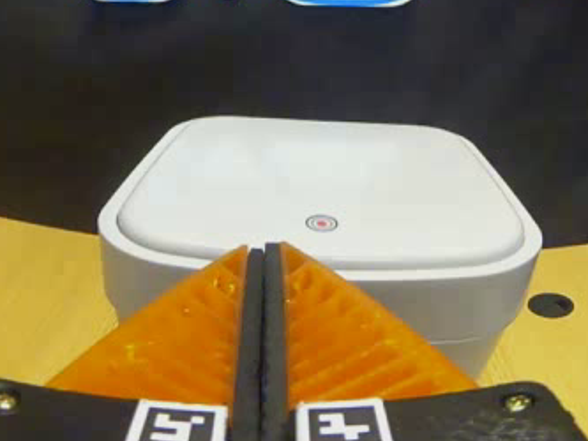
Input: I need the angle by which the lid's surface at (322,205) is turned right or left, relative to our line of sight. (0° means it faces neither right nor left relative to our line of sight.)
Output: 5 deg right.
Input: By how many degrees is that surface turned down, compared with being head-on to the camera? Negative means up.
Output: -58
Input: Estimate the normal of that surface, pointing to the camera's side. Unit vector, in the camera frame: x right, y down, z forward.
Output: x=0.03, y=-0.83, z=-0.56
